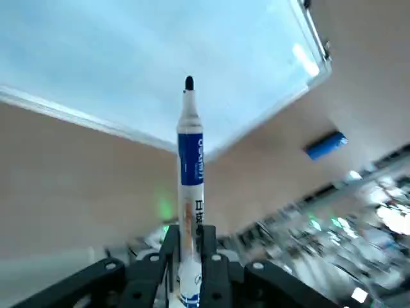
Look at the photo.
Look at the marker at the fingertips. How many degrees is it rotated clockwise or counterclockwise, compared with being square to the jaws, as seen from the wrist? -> 1° clockwise
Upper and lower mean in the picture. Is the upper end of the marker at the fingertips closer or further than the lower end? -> closer
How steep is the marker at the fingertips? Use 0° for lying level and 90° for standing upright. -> 48°
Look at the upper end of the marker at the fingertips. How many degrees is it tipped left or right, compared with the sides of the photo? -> 0°
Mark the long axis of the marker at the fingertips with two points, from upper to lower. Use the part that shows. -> (189, 76) and (190, 307)
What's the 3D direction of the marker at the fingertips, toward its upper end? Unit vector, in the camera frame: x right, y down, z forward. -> x=0.00, y=-0.99, z=-0.13
